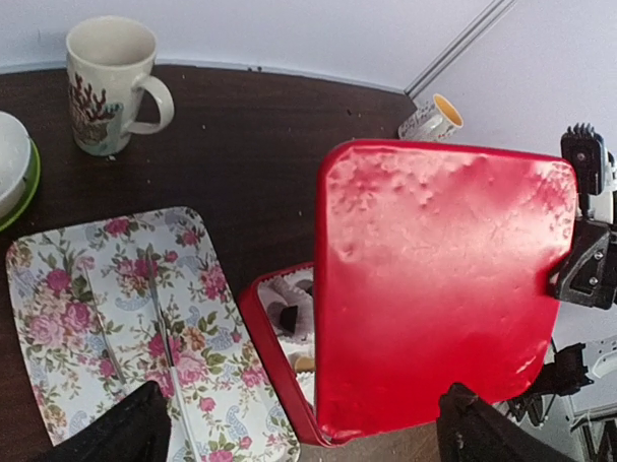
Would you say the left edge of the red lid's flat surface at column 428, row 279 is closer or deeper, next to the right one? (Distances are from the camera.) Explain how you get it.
Normal (right, down, forward): [0.16, 0.17, -0.97]
Result: closer
